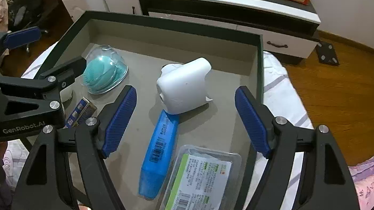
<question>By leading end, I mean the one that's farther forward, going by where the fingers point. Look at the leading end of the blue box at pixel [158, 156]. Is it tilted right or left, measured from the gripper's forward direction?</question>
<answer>Right</answer>
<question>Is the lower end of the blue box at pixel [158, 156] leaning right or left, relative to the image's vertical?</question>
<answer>Left</answer>
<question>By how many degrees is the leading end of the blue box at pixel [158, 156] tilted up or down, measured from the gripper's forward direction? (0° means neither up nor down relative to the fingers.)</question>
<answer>32° up</answer>
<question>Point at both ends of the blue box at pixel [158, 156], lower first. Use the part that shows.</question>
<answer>[145, 199] and [171, 112]</answer>
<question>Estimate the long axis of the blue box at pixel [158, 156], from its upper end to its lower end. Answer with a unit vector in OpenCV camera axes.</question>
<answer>[-0.22, 0.90, -0.38]</answer>
